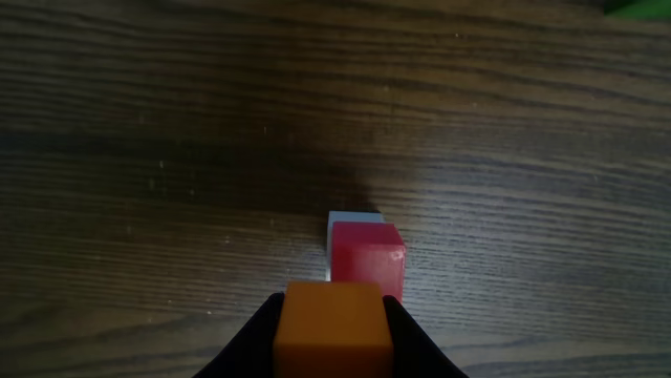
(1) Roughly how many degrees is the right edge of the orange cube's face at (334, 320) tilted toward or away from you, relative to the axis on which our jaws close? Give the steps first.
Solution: Normal (right, down, forward): [0.04, -0.94, -0.35]
Line between the fingertips: [1.00, 0.01, -0.04]
Result: 3 degrees away from me.
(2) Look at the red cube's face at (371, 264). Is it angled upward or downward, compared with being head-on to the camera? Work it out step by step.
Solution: Normal (right, down, forward): [0.04, 0.09, -1.00]
Result: Downward.
